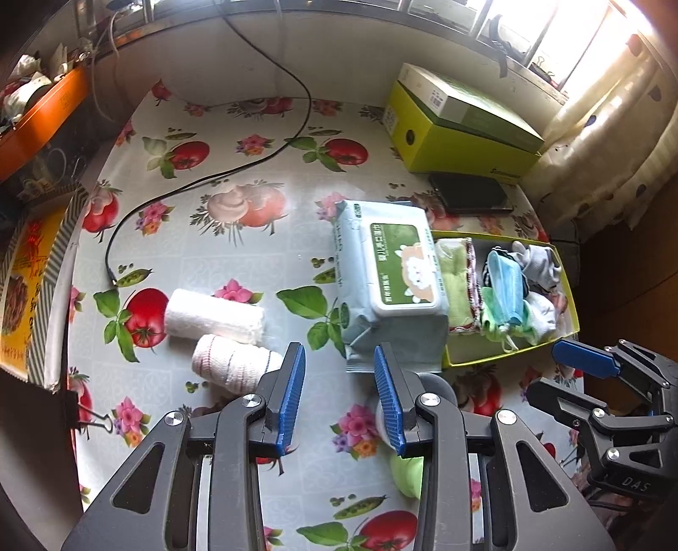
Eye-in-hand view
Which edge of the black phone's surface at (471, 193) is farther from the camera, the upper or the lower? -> Upper.
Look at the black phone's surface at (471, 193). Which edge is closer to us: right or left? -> Left.
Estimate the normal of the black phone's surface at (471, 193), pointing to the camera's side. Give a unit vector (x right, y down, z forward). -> [0.14, -0.39, -0.91]
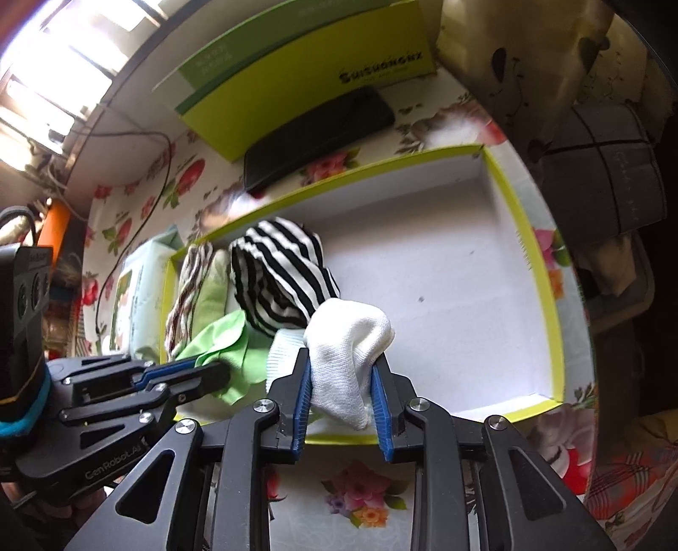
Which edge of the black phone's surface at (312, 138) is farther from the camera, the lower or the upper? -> Upper.
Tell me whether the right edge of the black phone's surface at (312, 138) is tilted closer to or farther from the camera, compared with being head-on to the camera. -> Closer.
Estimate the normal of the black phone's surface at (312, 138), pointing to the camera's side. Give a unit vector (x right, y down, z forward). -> [-0.39, -0.28, -0.88]
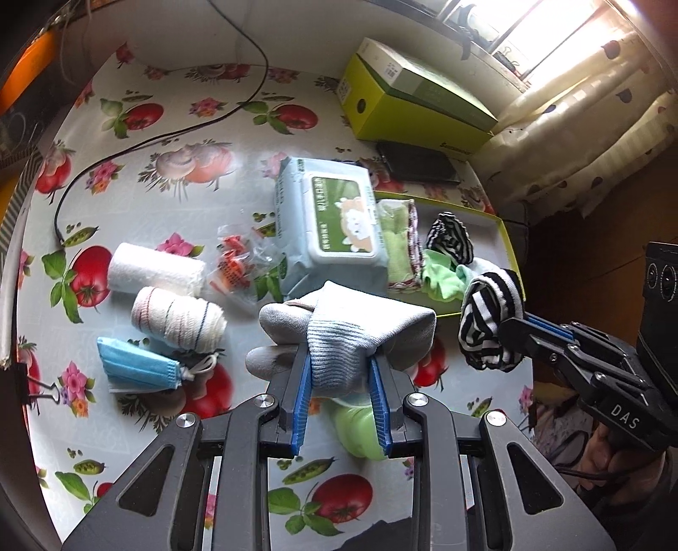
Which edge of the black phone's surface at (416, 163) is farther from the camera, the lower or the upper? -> Upper.
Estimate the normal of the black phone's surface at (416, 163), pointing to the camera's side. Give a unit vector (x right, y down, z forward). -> [0.34, -0.31, -0.89]
